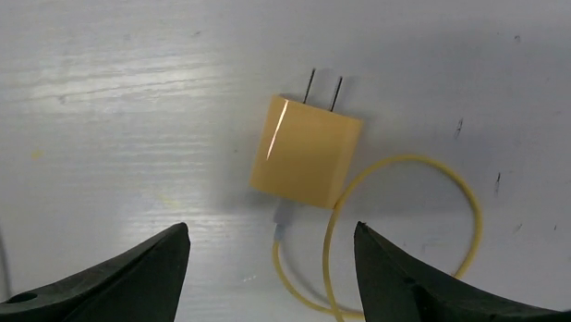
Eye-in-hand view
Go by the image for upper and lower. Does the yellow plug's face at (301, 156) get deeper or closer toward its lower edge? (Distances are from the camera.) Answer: deeper
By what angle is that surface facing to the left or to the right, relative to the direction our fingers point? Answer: right by 3 deg
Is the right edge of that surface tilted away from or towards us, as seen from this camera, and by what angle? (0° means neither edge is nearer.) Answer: away by 5 deg
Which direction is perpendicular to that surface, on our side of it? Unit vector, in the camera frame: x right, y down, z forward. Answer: x=0.03, y=0.25, z=-0.97
